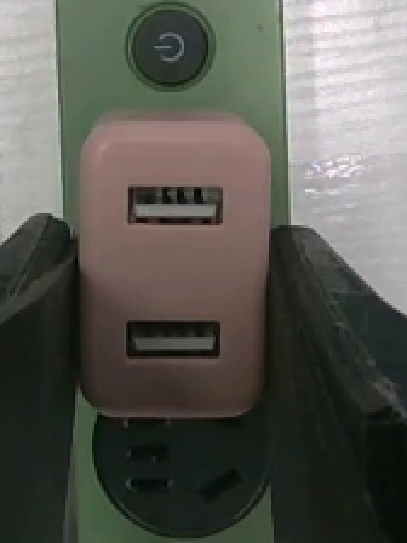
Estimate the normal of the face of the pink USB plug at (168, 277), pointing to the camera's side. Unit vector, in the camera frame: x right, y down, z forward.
(0.05, 0.23, -0.97)
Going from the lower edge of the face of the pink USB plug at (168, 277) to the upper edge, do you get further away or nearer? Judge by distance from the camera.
Nearer.
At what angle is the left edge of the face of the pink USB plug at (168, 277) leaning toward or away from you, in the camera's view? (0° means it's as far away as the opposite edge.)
1° toward.
